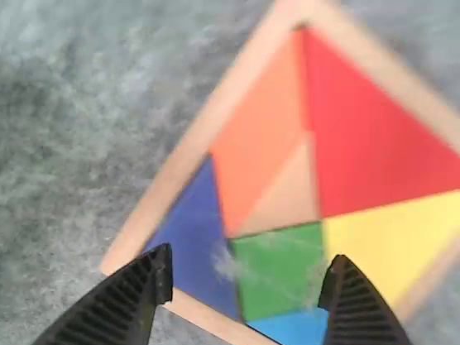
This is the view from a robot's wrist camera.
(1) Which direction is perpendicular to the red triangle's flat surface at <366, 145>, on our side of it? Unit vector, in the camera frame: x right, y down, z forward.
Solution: (0.19, 0.17, -0.97)
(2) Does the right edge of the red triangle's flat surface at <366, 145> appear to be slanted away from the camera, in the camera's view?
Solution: Yes.
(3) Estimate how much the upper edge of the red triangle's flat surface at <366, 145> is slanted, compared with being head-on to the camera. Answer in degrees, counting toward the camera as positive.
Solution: 7
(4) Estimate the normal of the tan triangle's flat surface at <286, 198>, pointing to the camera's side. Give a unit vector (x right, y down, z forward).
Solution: (0.12, 0.20, -0.97)
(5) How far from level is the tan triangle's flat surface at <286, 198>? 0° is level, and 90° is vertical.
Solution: 4°.
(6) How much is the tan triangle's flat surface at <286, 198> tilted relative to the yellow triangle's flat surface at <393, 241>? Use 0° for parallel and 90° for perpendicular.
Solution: 4°.
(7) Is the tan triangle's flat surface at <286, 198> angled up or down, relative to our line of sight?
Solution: Down.
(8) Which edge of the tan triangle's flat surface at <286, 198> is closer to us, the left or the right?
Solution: Left.
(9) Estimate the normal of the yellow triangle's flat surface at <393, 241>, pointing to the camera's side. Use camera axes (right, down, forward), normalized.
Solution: (0.18, 0.17, -0.97)
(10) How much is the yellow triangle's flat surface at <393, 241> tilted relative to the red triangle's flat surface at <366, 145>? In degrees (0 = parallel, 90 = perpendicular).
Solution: 0°.
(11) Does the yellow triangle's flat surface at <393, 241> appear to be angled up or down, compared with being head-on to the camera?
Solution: Down.
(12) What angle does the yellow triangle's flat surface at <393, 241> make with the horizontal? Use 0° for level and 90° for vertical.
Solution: 0°.
